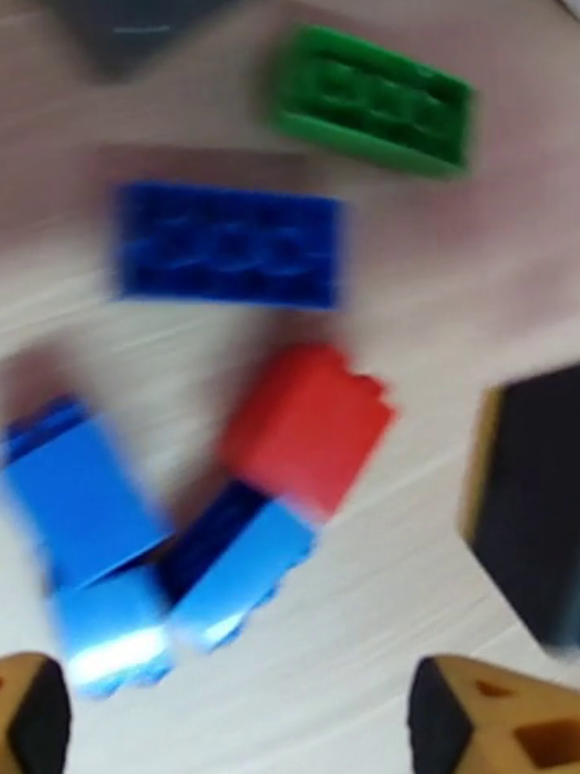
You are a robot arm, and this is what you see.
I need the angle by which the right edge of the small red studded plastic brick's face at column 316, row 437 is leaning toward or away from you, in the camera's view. 22° away from me
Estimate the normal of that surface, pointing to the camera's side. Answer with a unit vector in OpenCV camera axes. x=0.34, y=0.10, z=-0.94
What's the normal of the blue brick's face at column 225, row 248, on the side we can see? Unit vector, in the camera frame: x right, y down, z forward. x=0.35, y=0.15, z=-0.92
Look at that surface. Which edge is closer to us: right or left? The left edge
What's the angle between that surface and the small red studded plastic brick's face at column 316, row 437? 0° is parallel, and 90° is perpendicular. 3°
